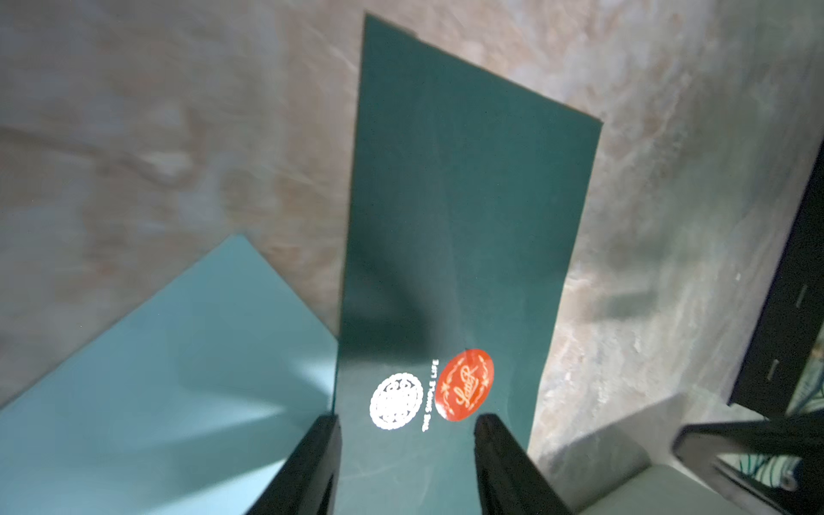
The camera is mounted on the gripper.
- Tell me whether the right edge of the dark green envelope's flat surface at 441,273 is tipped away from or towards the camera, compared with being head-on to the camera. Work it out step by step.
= Normal (right, down, forward): (0.48, 0.23, -0.85)
Result: away from the camera
